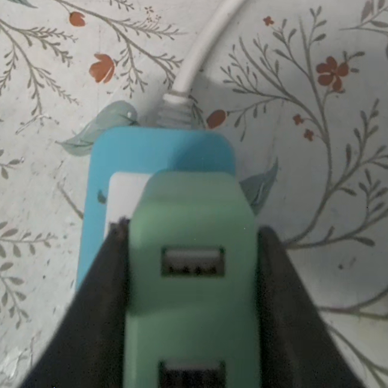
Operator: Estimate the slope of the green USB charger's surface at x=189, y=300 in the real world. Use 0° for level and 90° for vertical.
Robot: 8 degrees
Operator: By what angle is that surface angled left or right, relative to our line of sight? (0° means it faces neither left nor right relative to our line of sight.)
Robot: left by 4 degrees
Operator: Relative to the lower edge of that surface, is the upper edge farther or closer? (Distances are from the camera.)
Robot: closer
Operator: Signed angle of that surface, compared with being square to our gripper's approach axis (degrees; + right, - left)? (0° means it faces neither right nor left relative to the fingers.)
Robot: -4
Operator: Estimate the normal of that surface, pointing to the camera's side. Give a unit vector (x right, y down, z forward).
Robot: x=-0.05, y=0.23, z=-0.97
